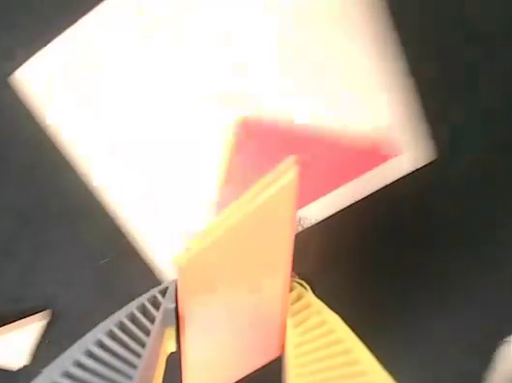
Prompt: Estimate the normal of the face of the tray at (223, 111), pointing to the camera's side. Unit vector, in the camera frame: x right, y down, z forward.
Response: [0.07, 0.41, -0.91]

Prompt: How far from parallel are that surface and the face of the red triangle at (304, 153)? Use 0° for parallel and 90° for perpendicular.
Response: 0°

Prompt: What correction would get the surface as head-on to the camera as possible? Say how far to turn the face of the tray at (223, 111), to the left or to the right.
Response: 0°

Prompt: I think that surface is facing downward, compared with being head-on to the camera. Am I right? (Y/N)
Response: Y

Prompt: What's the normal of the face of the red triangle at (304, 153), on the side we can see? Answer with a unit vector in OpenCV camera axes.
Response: [0.08, 0.42, -0.91]

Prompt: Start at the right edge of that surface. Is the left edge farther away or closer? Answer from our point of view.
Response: closer

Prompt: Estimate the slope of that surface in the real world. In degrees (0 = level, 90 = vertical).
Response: 1°

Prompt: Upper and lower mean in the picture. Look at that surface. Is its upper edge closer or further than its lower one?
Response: closer

